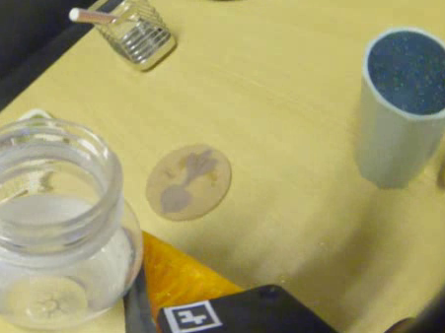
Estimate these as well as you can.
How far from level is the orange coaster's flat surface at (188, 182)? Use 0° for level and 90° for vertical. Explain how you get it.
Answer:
Normal (right, down, forward): x=-0.19, y=-0.47, z=-0.86
Up: x=-0.18, y=-0.48, z=-0.86
Result: 1°
